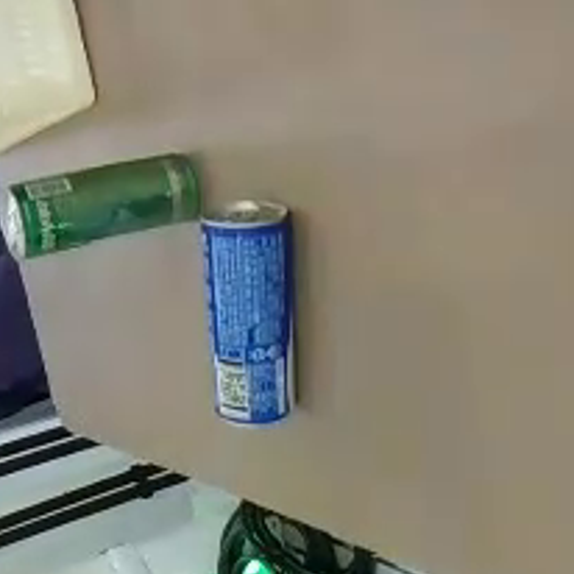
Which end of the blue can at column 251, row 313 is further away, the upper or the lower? Lower.
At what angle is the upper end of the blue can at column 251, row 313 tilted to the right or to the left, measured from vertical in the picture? Left by 2 degrees.
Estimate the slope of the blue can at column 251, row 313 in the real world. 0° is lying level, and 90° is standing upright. 1 degree.
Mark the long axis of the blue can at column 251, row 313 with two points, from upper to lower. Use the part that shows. column 246, row 201 and column 254, row 425
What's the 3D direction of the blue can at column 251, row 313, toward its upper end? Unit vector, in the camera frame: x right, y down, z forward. [-0.01, -0.95, -0.32]
